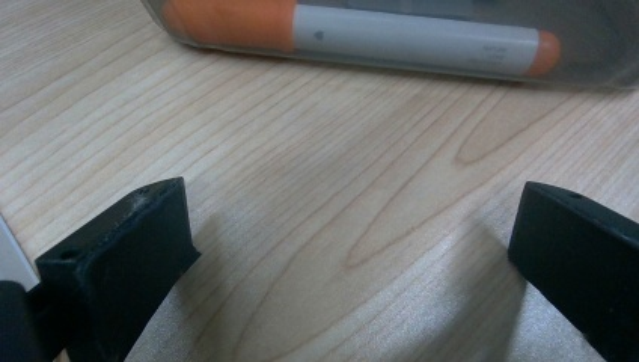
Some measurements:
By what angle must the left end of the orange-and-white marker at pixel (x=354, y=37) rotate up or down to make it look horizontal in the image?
turn it 4 degrees down
